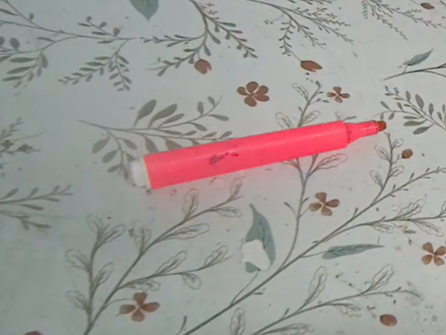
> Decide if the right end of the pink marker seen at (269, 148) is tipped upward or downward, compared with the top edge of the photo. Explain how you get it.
Ends: right (385, 124); left (130, 177)
Result: Up.
